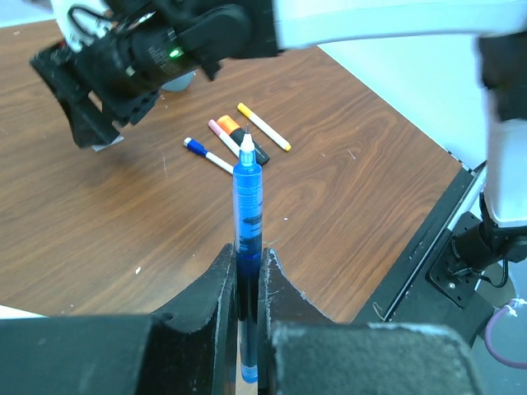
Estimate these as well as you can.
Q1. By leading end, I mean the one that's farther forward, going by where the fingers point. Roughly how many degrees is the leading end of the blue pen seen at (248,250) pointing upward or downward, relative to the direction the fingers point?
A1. Upward by 64 degrees.

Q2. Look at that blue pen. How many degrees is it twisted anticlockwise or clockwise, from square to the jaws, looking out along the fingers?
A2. Clockwise by 1 degree.

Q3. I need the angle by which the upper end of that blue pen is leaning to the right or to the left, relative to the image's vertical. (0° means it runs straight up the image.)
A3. 0 degrees.

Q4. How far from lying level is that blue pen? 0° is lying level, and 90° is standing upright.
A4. 53 degrees.

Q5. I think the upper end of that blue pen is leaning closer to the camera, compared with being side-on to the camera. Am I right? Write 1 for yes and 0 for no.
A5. 1

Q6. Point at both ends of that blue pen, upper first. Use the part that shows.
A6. (249,131) and (247,383)

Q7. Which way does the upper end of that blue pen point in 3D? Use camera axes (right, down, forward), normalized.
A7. (0.02, -0.93, -0.37)

